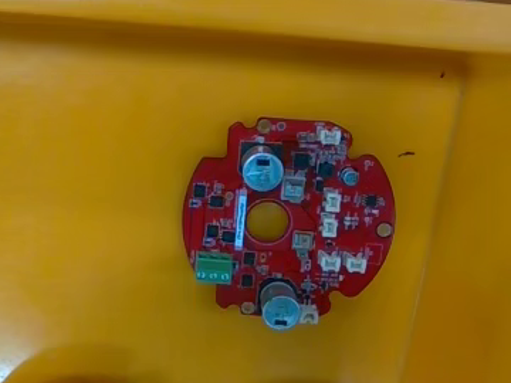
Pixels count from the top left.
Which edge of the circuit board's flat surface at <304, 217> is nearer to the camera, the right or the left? left
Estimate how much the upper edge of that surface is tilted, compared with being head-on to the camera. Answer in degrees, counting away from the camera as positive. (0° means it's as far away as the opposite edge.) -20
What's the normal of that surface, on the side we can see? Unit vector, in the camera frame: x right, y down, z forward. x=0.07, y=0.30, z=-0.95
